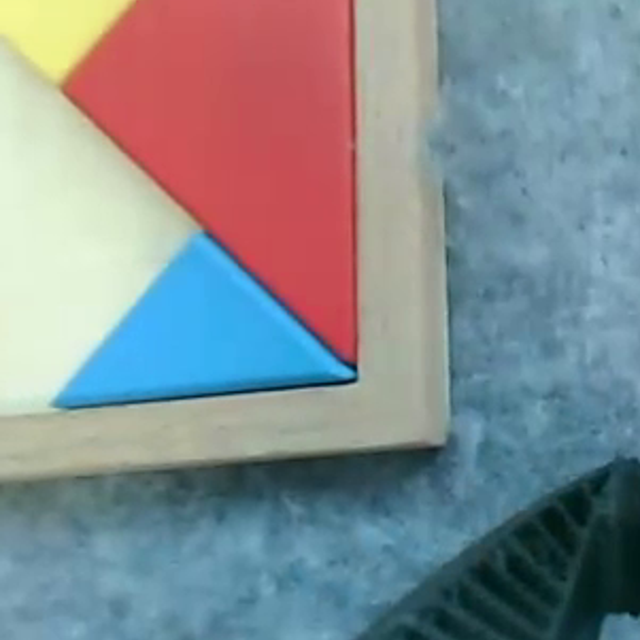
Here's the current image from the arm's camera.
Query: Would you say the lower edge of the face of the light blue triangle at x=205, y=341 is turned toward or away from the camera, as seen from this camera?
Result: Toward.
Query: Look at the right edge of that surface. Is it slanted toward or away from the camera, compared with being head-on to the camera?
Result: Toward.
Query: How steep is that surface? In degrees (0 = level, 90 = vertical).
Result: 2°.
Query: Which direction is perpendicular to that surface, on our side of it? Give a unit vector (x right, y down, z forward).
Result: (-0.51, -0.14, -0.85)
